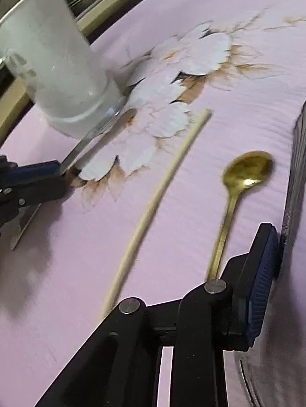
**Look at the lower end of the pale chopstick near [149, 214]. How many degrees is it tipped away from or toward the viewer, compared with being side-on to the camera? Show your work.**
Ends: lower [103, 324]; upper [208, 109]
Axis, upper to lower (right, down, forward): x=-0.48, y=0.87, z=-0.13
Result: 6° toward.

